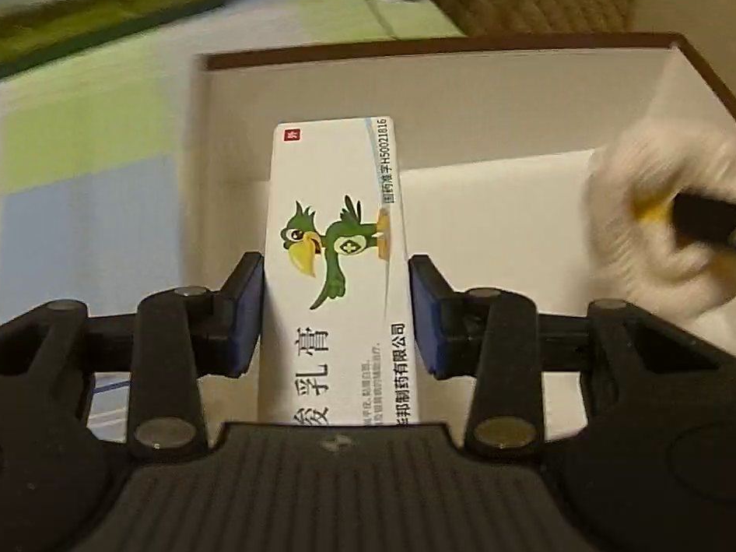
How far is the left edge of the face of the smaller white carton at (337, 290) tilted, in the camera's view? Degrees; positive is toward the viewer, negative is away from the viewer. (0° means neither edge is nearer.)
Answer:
-5
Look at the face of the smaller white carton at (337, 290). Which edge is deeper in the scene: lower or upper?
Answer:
the upper edge
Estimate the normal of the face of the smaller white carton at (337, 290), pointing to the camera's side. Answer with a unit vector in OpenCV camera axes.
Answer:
[-0.03, -0.41, -0.91]
